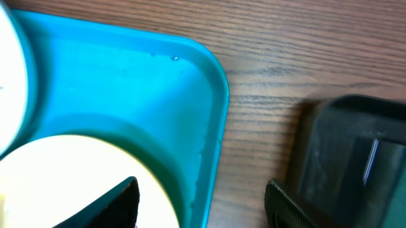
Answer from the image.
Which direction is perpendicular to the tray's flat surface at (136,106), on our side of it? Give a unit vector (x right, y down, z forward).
[-0.06, 0.08, -1.00]
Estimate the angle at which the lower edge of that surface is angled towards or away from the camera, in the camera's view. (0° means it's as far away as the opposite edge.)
3 degrees away
